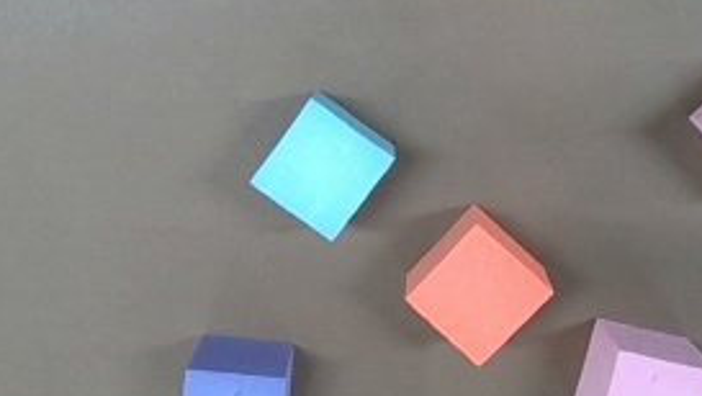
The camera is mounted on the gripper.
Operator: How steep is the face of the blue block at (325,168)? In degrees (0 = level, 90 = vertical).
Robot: 1°
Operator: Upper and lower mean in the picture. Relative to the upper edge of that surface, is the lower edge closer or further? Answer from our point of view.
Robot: further
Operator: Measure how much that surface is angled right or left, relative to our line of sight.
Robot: 3° left
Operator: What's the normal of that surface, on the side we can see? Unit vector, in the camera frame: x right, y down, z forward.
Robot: x=-0.03, y=0.17, z=-0.98
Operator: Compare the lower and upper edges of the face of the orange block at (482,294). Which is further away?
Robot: the lower edge
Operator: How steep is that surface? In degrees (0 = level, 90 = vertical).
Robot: 2°
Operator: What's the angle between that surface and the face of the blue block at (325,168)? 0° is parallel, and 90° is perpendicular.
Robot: 1°
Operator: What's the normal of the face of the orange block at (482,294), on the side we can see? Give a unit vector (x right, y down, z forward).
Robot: x=-0.05, y=0.18, z=-0.98
